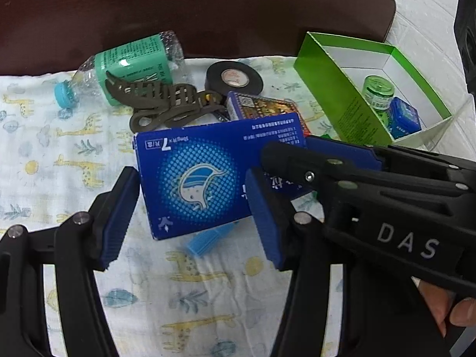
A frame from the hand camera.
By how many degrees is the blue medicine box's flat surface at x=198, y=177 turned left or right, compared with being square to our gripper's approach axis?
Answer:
16° right
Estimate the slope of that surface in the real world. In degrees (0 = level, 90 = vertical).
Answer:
27°
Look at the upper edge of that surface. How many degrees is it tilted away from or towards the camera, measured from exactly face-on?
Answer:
1° away from the camera
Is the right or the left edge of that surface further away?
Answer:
the right edge
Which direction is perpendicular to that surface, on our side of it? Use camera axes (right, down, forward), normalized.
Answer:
x=0.40, y=-0.02, z=-0.91
